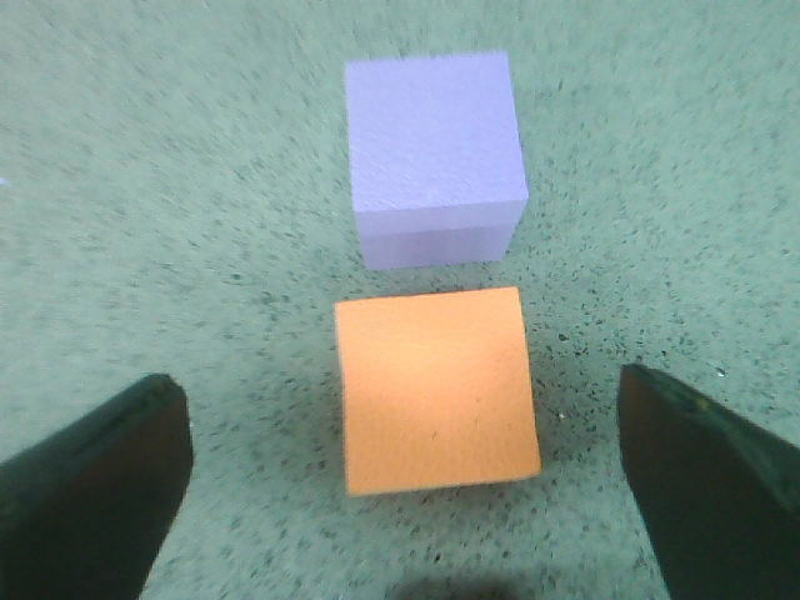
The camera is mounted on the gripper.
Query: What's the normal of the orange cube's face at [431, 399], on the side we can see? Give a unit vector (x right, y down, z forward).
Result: (-0.03, -0.29, -0.96)
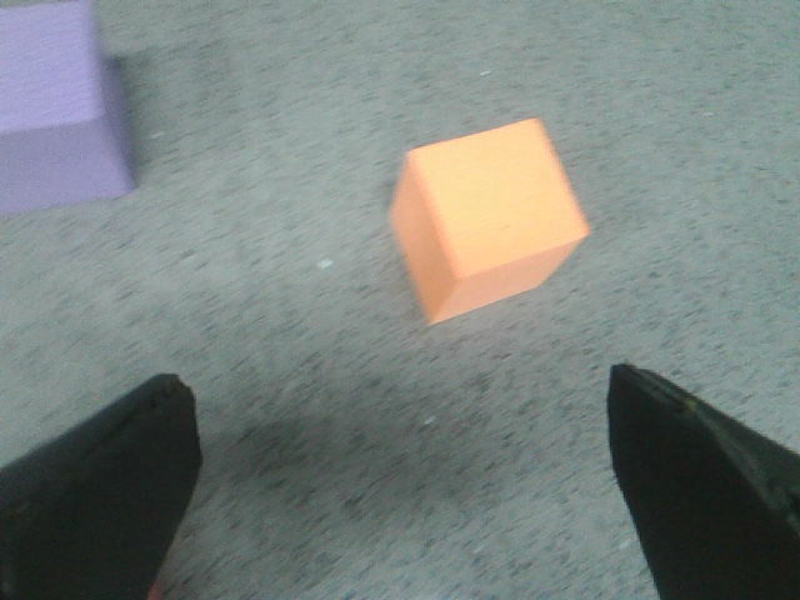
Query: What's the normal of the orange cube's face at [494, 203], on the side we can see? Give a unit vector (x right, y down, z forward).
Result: (0.13, -0.32, -0.94)
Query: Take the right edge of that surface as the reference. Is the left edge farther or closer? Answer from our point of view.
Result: Closer.
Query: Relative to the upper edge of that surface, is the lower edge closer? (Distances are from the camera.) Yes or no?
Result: Yes.
